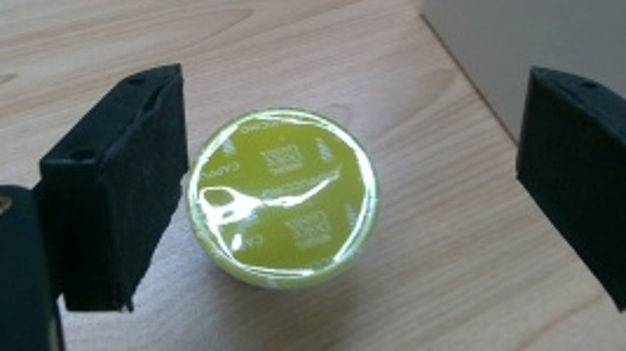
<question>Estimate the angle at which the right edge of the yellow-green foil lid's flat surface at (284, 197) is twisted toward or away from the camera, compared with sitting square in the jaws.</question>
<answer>Away by 6°</answer>
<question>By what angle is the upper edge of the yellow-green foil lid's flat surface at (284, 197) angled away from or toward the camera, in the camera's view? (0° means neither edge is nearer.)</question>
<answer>Away by 25°</answer>
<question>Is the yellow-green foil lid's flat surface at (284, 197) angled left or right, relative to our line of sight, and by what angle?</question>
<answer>Right by 5°</answer>
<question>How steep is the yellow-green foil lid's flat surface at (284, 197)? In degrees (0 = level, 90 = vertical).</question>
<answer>1°</answer>
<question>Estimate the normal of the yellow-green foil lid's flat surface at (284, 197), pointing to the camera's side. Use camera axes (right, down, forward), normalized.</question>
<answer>x=0.12, y=-0.45, z=-0.88</answer>
